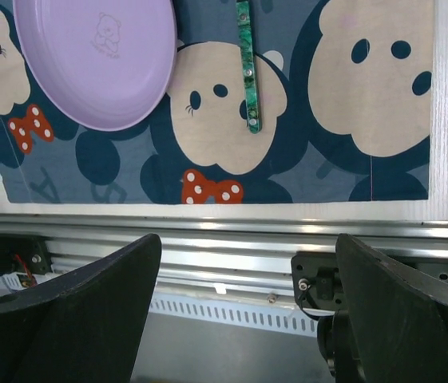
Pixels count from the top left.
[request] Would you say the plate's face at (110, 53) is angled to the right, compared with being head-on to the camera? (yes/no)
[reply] No
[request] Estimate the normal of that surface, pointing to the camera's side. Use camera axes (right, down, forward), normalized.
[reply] x=-0.43, y=0.35, z=-0.83
